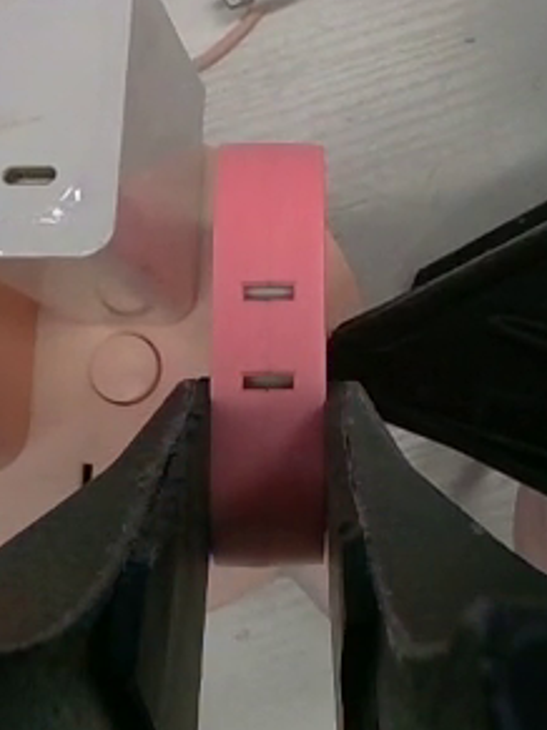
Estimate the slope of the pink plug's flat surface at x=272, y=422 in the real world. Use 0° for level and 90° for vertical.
14°.
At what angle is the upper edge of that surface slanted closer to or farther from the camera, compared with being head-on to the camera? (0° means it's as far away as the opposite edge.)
19° closer to the camera.
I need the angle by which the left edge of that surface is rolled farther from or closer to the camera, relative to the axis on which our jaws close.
0°.
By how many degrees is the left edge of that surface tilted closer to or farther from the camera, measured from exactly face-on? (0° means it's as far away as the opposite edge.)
2° farther from the camera.
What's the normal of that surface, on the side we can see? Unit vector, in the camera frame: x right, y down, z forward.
x=-0.03, y=0.27, z=-0.96
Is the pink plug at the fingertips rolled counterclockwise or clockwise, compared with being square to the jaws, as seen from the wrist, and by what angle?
0°.
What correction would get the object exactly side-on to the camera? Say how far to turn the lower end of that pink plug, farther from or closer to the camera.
Turn it 13° closer to the camera.
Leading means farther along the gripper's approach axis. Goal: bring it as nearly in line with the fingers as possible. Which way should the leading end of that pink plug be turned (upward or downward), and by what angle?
Turn it 48° downward.
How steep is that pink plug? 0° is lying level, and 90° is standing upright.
9°.
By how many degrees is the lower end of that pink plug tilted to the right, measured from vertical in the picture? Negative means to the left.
0
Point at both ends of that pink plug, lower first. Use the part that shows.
x=269, y=565 and x=268, y=144
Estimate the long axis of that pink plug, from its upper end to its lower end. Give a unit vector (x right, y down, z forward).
x=0.00, y=0.97, z=0.23
